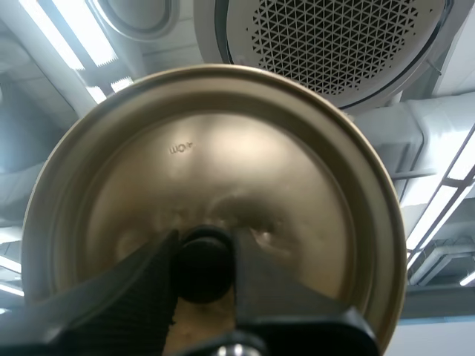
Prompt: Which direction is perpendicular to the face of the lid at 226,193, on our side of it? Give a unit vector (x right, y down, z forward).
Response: [-0.05, -0.04, -1.00]

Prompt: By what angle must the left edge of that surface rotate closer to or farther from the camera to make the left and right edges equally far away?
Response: turn it 5° closer to the camera

